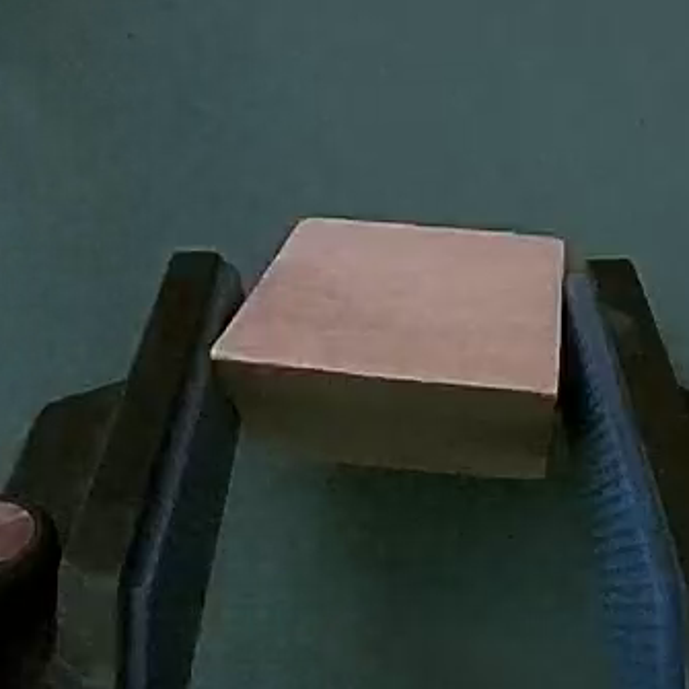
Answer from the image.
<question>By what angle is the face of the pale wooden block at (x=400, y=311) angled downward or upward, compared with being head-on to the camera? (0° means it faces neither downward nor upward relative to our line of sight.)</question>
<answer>54 deg upward.</answer>
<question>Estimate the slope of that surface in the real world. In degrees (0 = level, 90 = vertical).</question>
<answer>31 deg.</answer>
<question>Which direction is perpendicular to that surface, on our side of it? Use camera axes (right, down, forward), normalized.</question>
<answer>(0.05, -0.79, -0.61)</answer>
